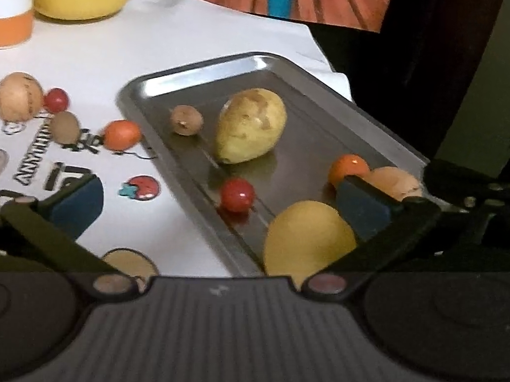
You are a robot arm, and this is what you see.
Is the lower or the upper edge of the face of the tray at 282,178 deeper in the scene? The upper edge
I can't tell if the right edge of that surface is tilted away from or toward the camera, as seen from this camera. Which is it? Away from the camera
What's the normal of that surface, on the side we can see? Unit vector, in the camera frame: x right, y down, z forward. (0.17, -0.68, -0.71)
